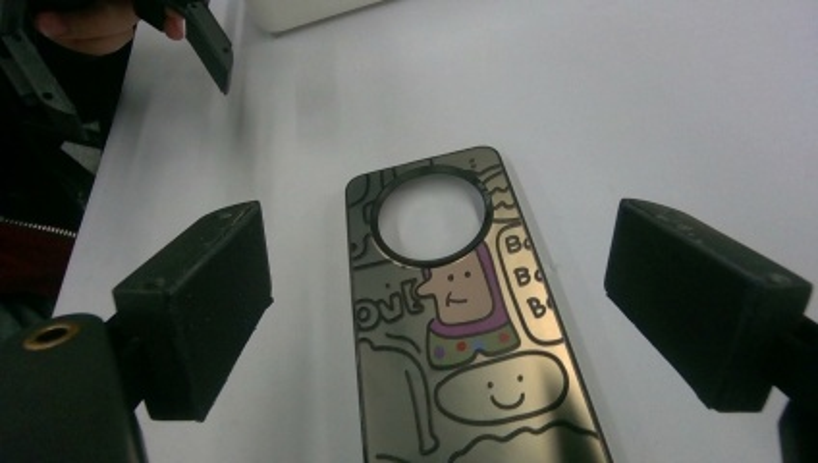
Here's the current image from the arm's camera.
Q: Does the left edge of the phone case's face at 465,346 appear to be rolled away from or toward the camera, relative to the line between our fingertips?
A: away
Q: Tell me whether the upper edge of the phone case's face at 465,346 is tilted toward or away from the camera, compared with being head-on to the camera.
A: away
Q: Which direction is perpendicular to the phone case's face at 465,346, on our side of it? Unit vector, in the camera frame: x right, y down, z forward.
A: x=-0.18, y=-0.53, z=-0.83
